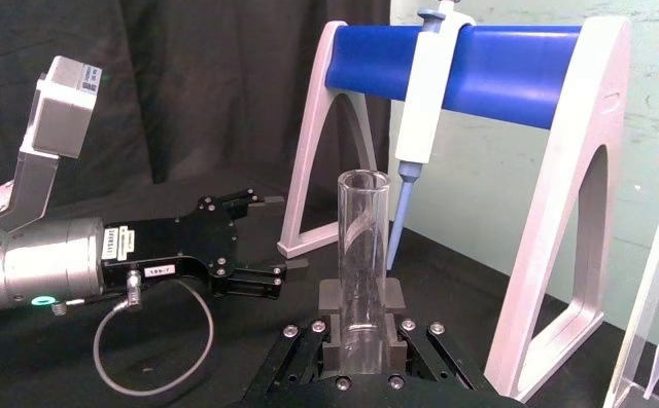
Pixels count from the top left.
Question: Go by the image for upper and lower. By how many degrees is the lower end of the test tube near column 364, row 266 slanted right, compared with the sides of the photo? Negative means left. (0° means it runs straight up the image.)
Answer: -1

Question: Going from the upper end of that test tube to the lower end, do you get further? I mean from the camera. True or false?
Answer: True.

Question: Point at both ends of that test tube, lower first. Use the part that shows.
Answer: column 362, row 375 and column 366, row 170

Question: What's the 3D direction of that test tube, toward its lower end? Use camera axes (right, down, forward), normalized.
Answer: x=0.01, y=0.93, z=0.36

